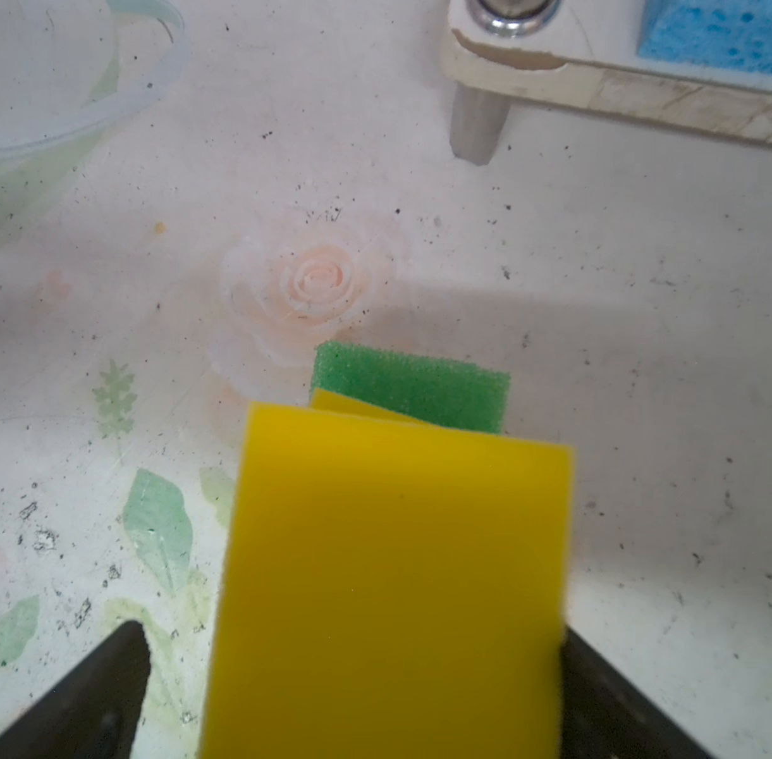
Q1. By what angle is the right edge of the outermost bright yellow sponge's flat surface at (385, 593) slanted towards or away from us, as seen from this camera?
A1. 0°.

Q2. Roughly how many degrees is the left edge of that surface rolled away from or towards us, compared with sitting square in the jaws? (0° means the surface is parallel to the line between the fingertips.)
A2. 6° away.

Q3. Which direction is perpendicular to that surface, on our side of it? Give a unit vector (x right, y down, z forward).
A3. (0.01, -0.21, -0.98)

